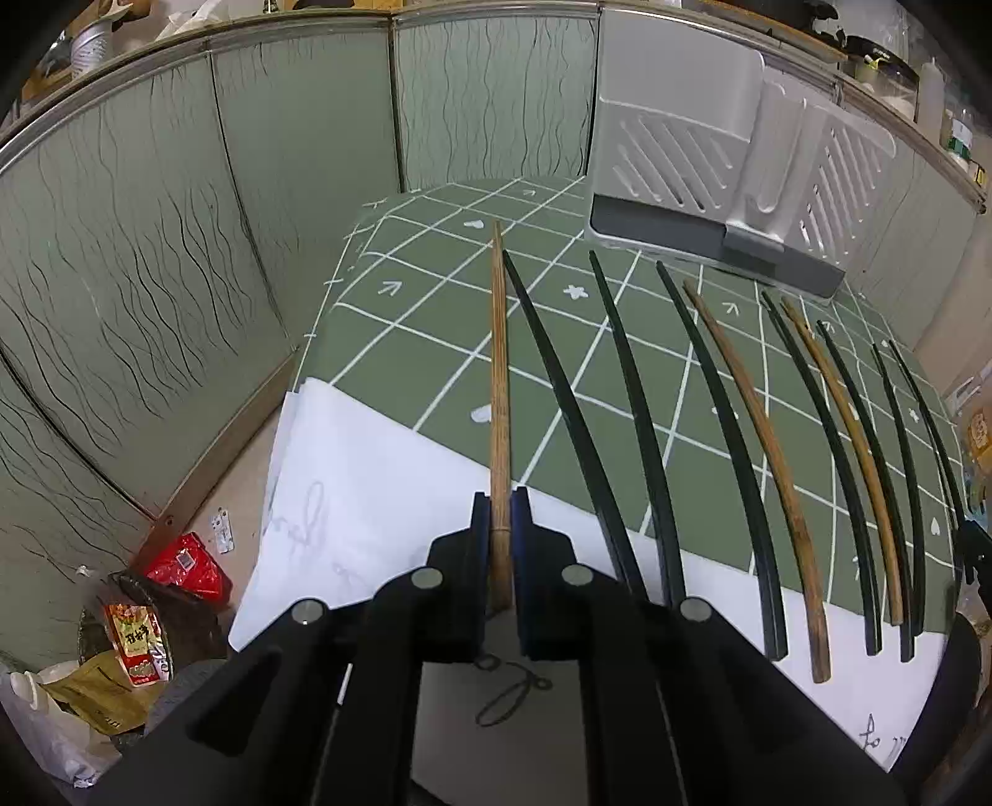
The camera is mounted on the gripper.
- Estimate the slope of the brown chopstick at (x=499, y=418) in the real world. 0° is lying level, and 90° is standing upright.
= 3°
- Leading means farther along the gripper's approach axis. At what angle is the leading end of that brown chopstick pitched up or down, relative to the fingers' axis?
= Up by 35°
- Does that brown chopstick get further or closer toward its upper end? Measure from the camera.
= Further
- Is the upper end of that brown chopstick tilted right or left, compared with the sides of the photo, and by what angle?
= Left by 1°
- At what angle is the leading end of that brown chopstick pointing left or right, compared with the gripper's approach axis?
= 0°
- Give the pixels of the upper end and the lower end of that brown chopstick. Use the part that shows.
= (x=497, y=220) and (x=501, y=615)
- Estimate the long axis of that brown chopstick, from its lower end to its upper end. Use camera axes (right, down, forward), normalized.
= (0.00, -0.75, 0.67)
